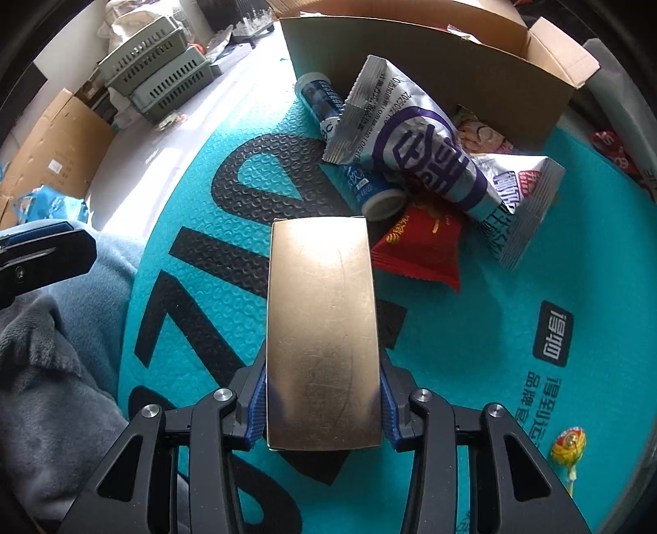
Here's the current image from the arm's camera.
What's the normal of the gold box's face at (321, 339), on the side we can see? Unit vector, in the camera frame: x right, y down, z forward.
[-0.03, -0.39, -0.92]
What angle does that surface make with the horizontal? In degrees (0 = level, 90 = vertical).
8°
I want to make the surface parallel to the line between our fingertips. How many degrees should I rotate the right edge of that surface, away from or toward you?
turn it away from me by 3°
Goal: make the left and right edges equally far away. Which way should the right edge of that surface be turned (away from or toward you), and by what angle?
turn it away from me by 3°
